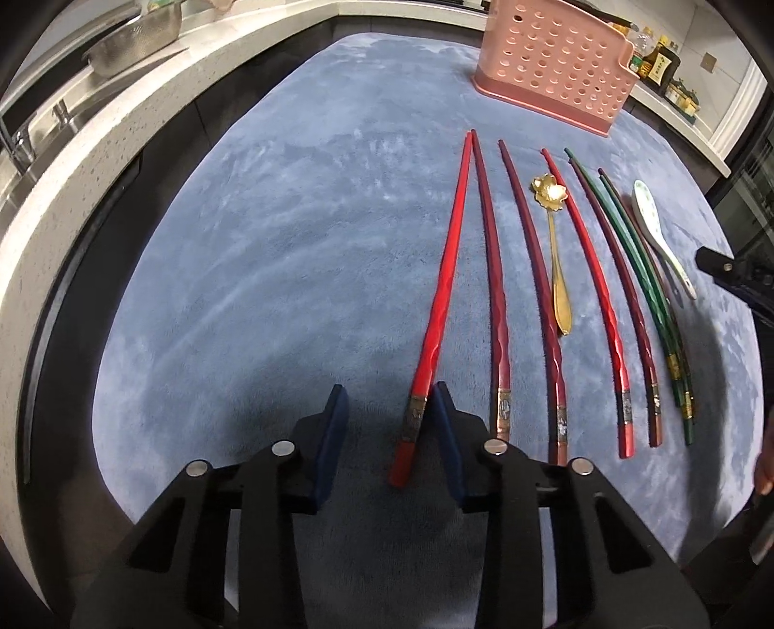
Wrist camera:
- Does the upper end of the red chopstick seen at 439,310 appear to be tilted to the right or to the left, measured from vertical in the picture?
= right
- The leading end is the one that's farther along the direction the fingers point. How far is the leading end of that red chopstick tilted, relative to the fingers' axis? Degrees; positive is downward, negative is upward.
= -51
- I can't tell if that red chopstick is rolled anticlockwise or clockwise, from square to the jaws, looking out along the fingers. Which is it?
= clockwise
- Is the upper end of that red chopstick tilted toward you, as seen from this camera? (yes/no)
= no
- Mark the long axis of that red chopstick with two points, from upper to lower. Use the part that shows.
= 469,131 and 395,486
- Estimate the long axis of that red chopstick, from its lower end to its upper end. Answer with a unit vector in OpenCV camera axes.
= x=0.26, y=-0.88, z=0.39
